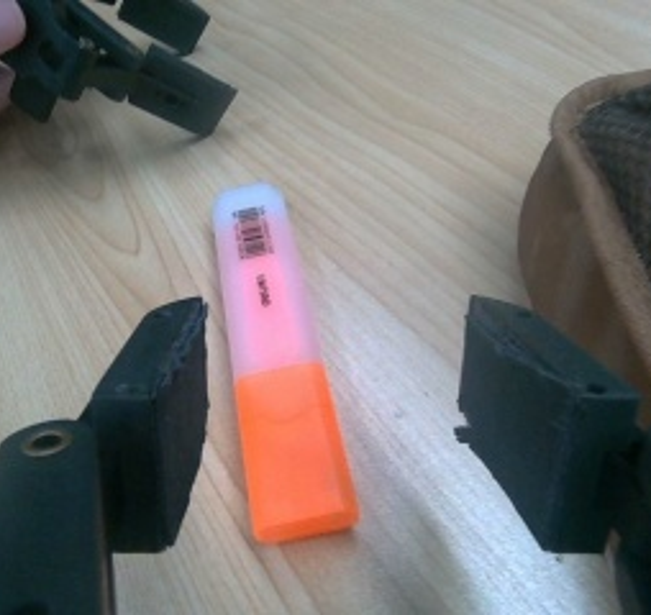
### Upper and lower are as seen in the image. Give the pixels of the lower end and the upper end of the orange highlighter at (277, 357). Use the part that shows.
(308, 536) and (247, 186)

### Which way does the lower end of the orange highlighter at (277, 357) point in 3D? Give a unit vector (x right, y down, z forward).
(0.20, 0.77, -0.61)

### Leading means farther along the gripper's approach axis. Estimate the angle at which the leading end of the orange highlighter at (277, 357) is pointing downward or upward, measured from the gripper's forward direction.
33 deg up.

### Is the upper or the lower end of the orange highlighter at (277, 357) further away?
Upper.

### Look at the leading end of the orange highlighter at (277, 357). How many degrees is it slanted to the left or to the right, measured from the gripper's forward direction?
11 deg left.

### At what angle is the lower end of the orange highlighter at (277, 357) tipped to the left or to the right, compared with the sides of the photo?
10 deg right.

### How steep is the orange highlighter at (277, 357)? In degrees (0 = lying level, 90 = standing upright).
1 deg.

